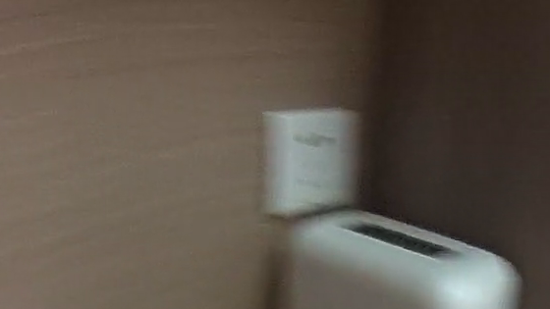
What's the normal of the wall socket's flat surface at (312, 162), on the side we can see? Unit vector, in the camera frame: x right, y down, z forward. x=0.64, y=0.13, z=-0.76
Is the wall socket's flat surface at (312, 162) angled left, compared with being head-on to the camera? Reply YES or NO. NO
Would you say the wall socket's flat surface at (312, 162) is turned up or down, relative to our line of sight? down
